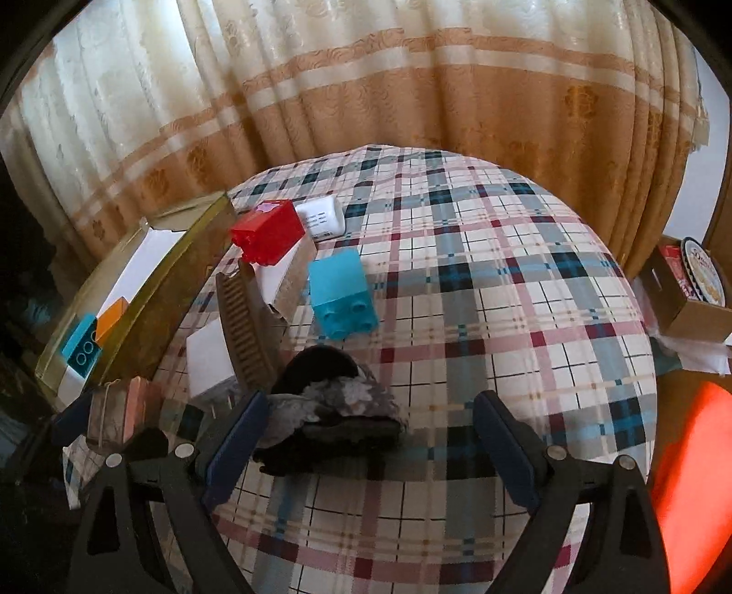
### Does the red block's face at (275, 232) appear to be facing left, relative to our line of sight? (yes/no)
No.

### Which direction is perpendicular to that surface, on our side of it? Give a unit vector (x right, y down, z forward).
(0.81, 0.25, -0.53)

